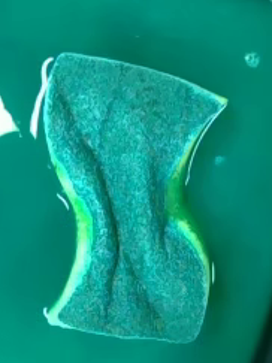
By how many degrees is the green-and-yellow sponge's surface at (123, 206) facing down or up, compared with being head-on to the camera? 9° down
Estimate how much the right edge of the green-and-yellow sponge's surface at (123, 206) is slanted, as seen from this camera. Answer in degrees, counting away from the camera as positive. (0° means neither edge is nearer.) -3
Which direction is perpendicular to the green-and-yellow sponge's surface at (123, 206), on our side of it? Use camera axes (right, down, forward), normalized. x=-0.03, y=0.11, z=-0.99
